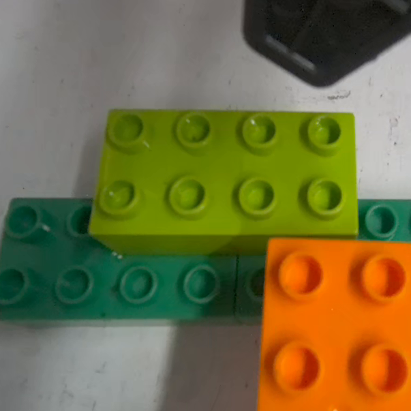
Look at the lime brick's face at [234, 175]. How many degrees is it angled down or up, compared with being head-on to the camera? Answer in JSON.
{"direction": "up", "degrees": 21}
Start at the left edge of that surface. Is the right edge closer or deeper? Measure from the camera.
closer
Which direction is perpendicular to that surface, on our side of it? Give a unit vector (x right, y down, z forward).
x=-0.20, y=-0.30, z=-0.93
